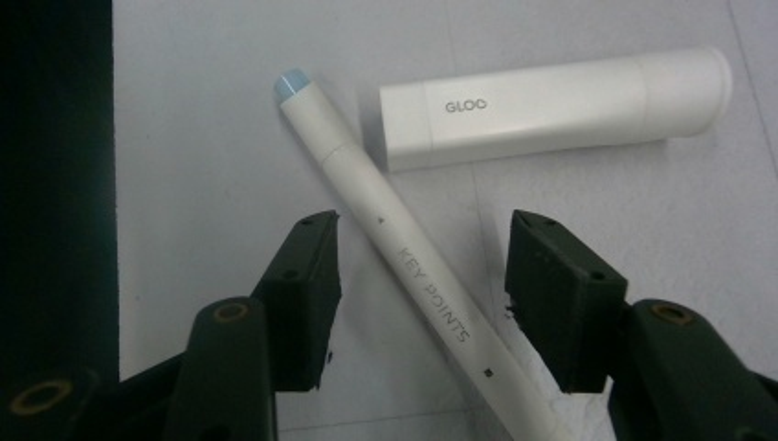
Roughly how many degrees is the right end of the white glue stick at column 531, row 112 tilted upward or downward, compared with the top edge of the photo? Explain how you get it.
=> Ends: right column 733, row 86; left column 379, row 131
Result: Upward by 7°.
